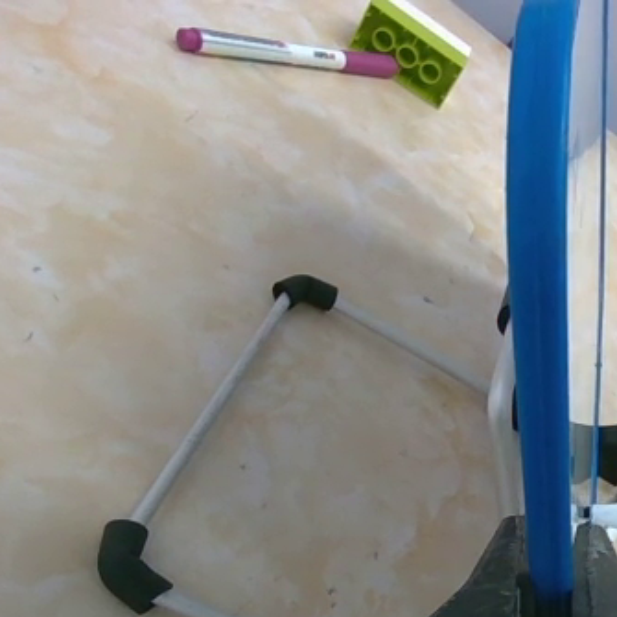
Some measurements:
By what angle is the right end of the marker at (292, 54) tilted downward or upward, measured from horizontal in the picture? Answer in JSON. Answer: {"direction": "down", "degrees": 8}
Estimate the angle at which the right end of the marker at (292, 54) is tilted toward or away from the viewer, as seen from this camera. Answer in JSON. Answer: {"direction": "away", "degrees": 41}
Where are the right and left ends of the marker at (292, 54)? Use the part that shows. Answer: (398, 68) and (177, 38)
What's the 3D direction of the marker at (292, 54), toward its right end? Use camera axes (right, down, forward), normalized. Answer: [0.75, -0.16, 0.64]
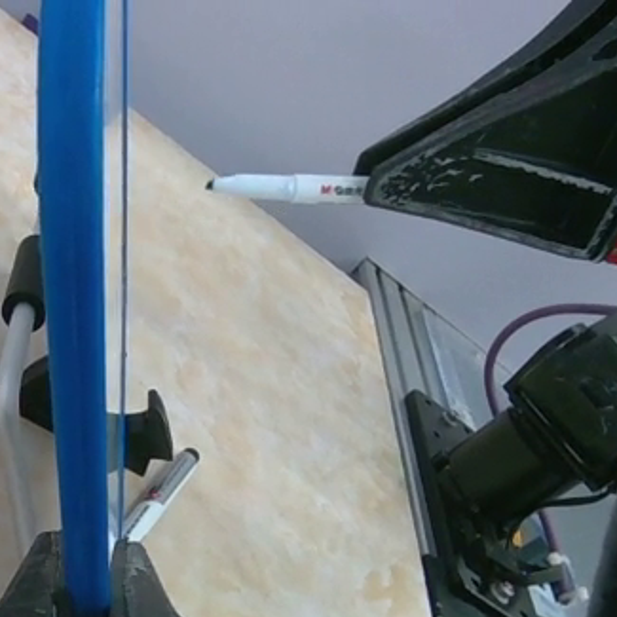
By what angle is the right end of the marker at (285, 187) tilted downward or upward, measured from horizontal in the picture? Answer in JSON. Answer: {"direction": "down", "degrees": 2}
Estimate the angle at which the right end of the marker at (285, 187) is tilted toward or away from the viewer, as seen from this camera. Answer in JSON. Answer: {"direction": "away", "degrees": 11}
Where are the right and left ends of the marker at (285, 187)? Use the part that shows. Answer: (365, 190) and (208, 184)
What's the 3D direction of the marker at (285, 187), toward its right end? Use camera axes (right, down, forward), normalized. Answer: [0.97, 0.06, 0.23]
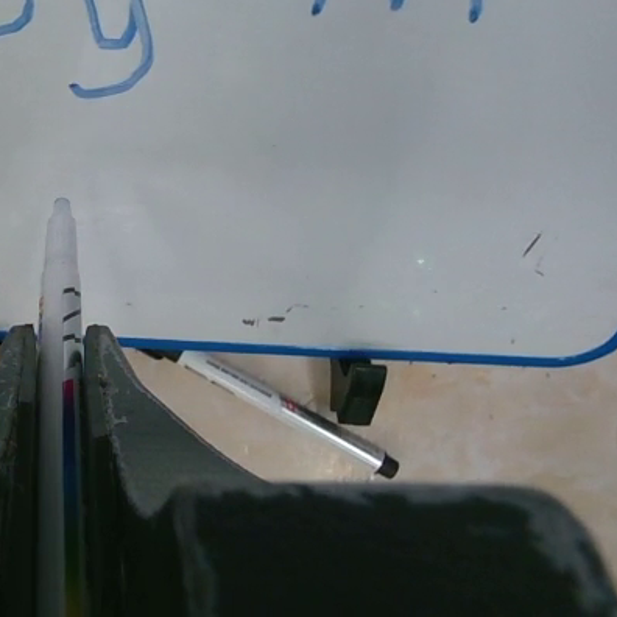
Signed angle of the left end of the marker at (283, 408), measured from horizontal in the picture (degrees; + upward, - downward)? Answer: 28
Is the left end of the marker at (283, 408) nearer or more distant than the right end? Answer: Nearer.
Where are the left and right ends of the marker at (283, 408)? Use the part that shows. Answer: (180, 353) and (398, 469)
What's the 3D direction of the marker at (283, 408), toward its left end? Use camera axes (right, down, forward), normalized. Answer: [-0.86, -0.46, -0.24]
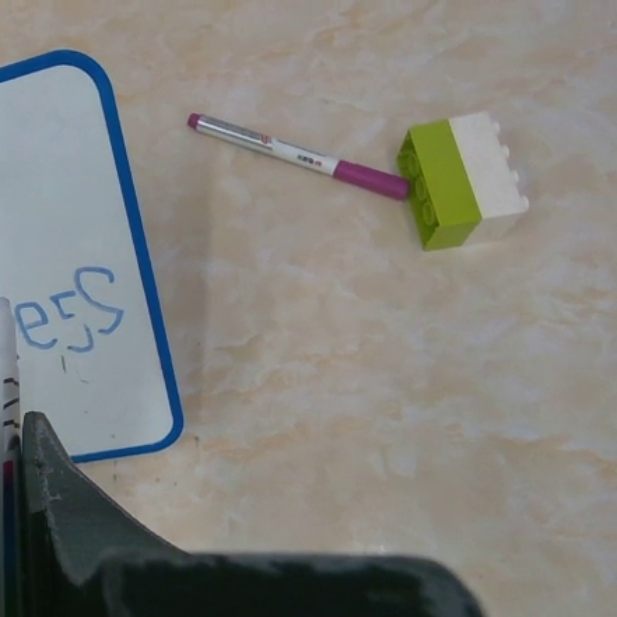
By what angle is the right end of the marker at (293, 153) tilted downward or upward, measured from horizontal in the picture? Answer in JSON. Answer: {"direction": "down", "degrees": 18}
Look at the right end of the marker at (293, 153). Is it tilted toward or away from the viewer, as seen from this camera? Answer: Toward.
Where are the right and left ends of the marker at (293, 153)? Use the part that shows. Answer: (408, 192) and (188, 119)
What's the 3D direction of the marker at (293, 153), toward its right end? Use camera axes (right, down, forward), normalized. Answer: [0.90, 0.44, -0.08]
